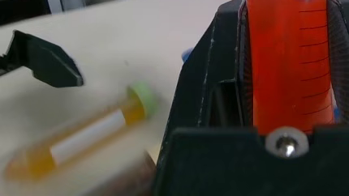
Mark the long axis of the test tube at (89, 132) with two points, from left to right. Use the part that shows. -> (6, 180) and (154, 95)
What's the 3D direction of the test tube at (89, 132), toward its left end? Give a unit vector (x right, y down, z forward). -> [-0.81, 0.47, -0.35]
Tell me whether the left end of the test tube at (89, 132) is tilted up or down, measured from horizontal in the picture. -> down
